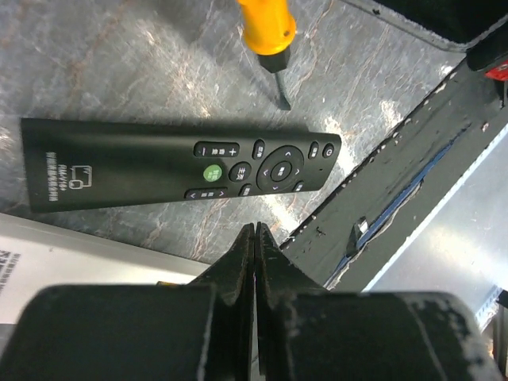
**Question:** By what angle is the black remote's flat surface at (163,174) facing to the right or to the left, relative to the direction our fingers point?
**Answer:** 29° right

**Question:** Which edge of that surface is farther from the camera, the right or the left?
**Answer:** right

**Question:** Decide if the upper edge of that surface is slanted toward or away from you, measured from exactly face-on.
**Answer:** toward

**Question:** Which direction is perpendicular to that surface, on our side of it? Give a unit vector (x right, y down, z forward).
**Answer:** [0.47, 0.56, -0.69]

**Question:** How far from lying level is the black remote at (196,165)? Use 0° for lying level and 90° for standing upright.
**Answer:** 0°

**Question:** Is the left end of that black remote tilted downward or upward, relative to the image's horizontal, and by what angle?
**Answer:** 1° down

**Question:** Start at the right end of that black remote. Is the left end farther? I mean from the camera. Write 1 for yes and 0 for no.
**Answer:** 0

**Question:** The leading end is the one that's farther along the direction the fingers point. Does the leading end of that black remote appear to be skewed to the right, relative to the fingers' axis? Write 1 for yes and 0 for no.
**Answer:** 1

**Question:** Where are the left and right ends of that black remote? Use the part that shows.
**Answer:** (24,167) and (340,164)

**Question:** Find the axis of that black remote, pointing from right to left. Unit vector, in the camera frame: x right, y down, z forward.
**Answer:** [-0.85, 0.05, -0.53]

